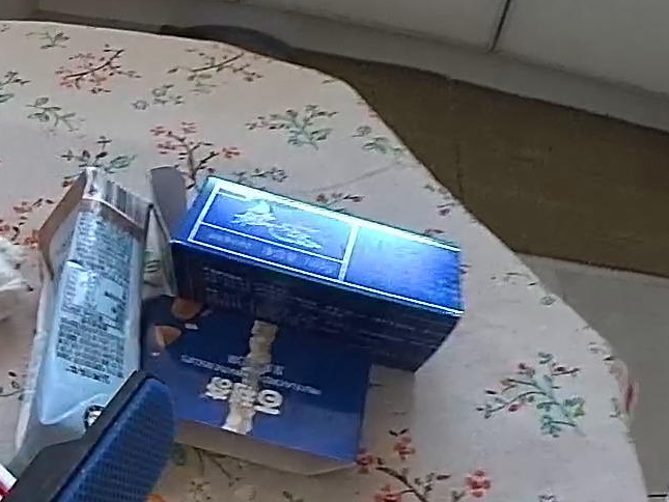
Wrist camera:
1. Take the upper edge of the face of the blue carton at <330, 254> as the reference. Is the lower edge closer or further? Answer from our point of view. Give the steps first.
Normal (right, down, forward): x=0.14, y=-0.66, z=-0.74
Result: Closer
